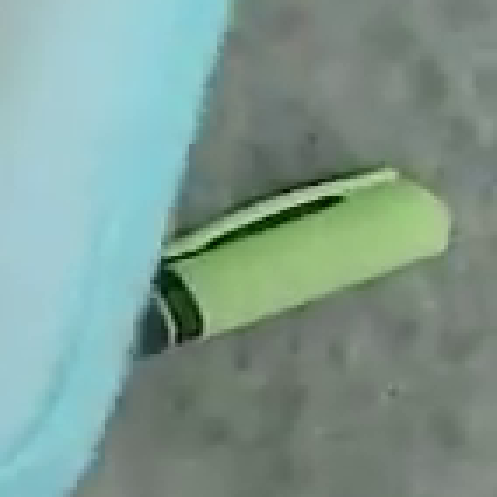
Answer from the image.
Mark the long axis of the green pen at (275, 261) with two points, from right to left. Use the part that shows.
(437, 194) and (124, 322)
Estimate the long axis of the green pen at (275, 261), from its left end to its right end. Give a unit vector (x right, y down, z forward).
x=0.77, y=-0.37, z=0.52
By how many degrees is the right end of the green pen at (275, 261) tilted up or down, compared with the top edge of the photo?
up by 22°
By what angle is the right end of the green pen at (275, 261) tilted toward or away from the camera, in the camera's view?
away by 32°
